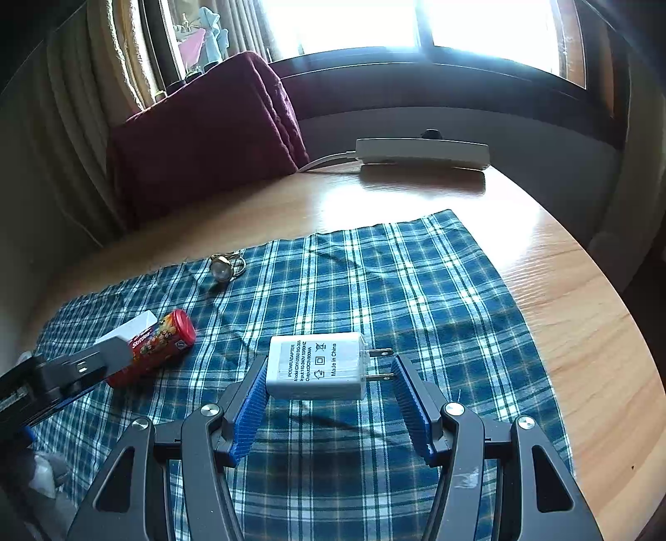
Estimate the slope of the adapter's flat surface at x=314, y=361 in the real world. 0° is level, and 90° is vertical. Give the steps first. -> Normal (right, down, forward): [-0.10, -0.66, -0.74]
Up: [-0.18, -0.72, -0.67]
Result: 7°
